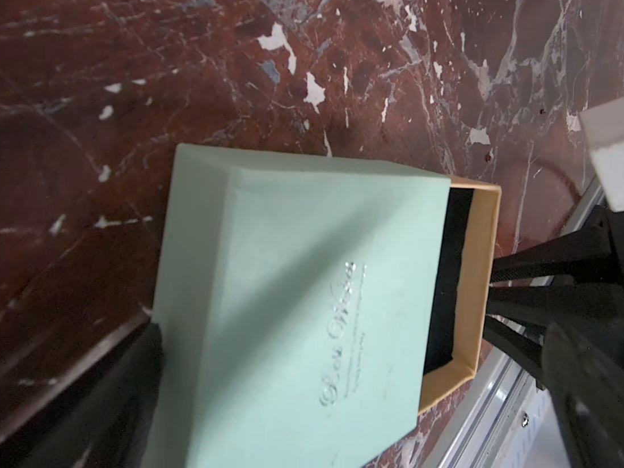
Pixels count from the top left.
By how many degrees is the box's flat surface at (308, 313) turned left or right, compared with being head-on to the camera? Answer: Right by 41°.
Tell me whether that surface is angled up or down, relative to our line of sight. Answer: Down.
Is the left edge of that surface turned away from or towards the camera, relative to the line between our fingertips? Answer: Towards the camera.
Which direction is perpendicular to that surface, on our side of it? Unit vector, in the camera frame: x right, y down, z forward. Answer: [0.60, 0.27, -0.75]
